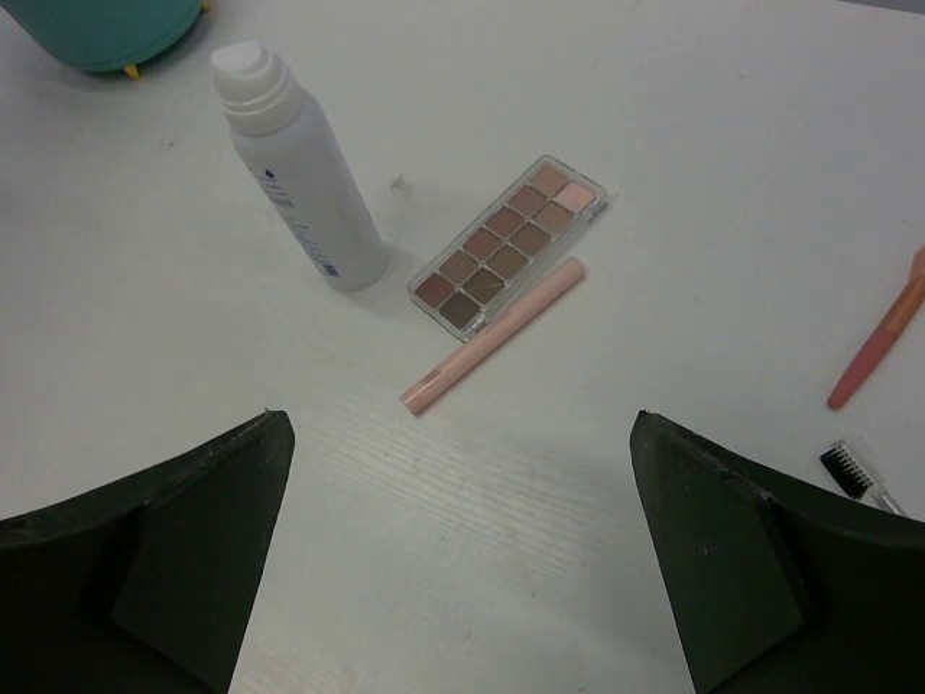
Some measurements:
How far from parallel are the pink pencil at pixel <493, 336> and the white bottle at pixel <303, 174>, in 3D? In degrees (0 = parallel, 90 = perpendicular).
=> 88 degrees
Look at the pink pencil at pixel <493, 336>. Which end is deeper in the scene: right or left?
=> right
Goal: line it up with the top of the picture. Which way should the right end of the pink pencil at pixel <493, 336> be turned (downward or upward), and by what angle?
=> turn it down by 40 degrees
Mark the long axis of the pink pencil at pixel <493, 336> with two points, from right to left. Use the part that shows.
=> <582, 263> and <406, 408>
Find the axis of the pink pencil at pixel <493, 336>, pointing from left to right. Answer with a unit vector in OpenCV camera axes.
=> x=0.76, y=-0.62, z=0.17
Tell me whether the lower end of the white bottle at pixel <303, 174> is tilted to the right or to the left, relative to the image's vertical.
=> right
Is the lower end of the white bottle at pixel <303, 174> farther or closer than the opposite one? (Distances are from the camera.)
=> farther
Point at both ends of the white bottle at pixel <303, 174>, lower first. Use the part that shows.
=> <362, 289> and <235, 41>
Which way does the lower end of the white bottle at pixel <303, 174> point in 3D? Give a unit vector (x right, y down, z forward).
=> x=0.13, y=0.46, z=0.88
